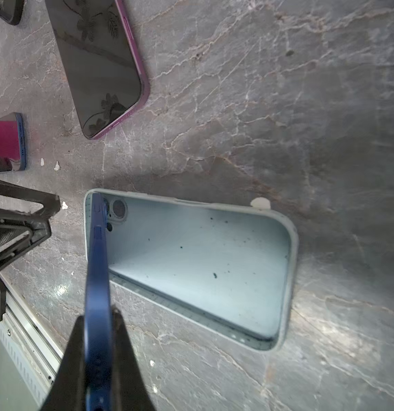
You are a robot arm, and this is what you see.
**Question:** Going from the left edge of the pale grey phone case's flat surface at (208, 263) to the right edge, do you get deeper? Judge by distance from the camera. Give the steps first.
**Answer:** Normal (right, down, forward): x=-0.38, y=0.14, z=-0.92
Result: No.

